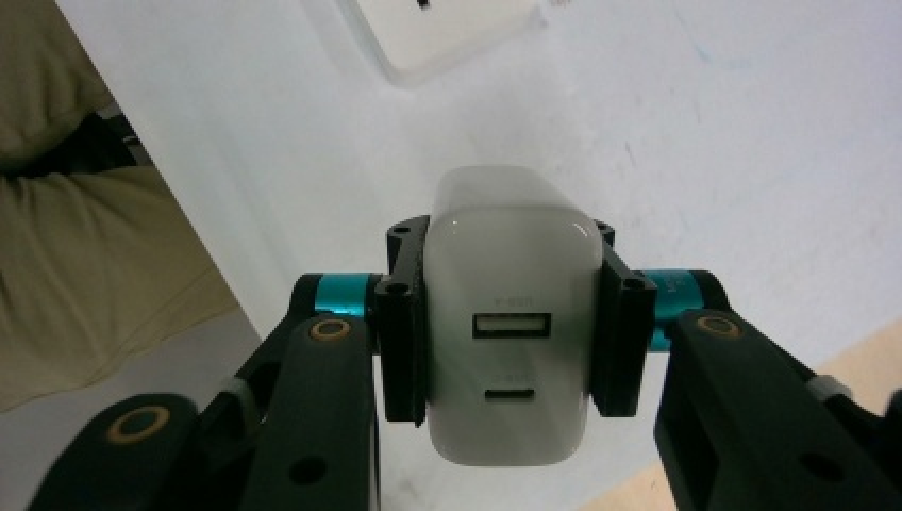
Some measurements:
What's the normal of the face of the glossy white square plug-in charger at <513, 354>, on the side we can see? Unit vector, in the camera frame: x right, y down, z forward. (-0.02, 0.28, -0.96)
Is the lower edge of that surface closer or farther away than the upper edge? Farther away.
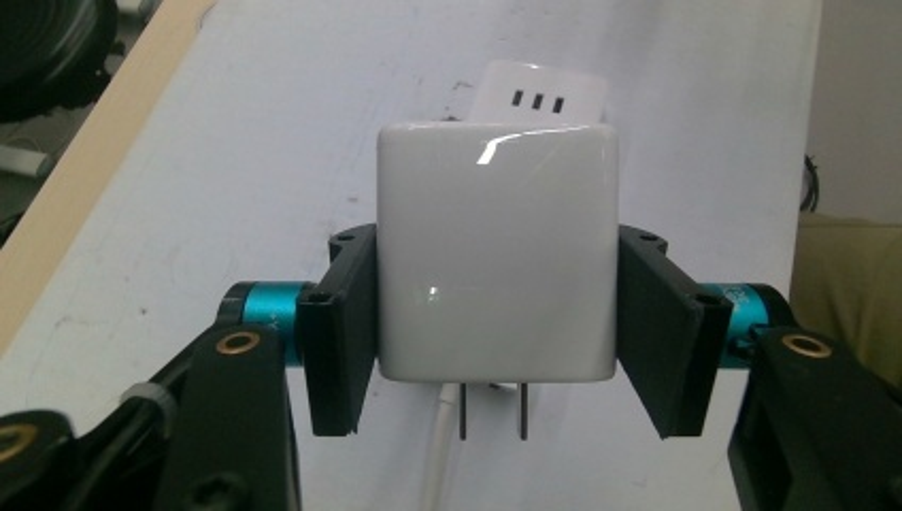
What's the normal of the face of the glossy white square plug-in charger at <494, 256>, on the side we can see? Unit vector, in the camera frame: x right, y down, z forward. (-0.03, 0.03, -1.00)
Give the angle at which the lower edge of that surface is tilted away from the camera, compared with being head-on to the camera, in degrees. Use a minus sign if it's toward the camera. 2
